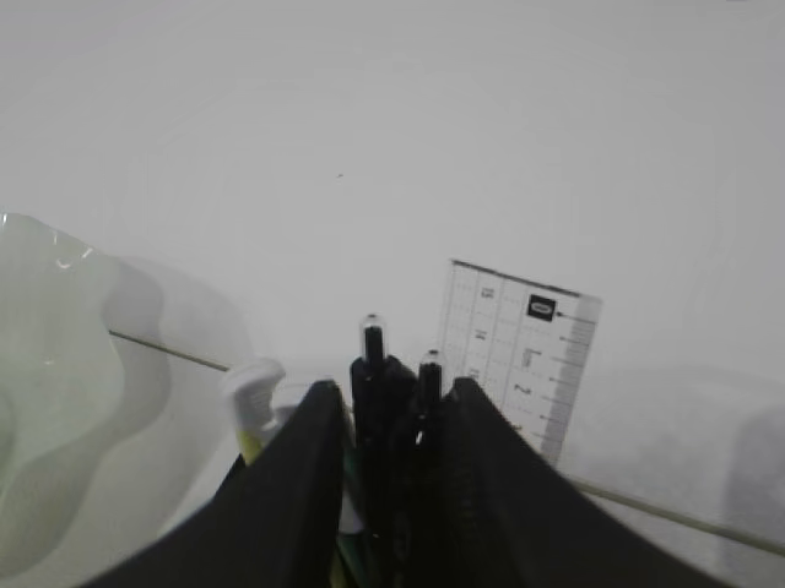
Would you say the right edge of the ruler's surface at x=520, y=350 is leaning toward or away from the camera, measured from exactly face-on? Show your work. Normal (right, down, forward): [-0.42, 0.44, -0.79]
Result: toward
